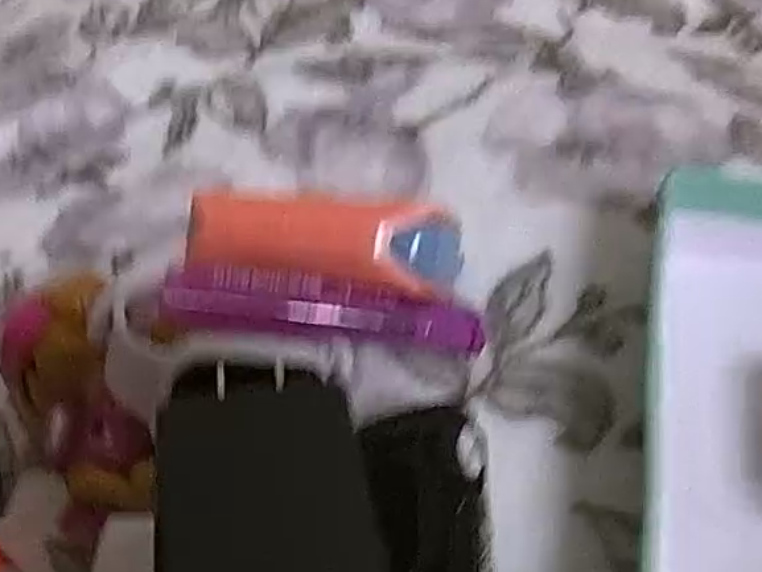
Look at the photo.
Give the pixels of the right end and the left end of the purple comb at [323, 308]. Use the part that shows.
[486, 332] and [161, 291]

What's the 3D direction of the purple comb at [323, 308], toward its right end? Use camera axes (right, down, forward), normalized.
[0.97, 0.15, 0.19]

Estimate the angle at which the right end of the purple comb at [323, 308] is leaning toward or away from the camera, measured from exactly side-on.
7 deg away from the camera

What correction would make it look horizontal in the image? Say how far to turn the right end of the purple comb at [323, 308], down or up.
Turn it 7 deg up

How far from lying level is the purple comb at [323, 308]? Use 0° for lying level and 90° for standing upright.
23 deg

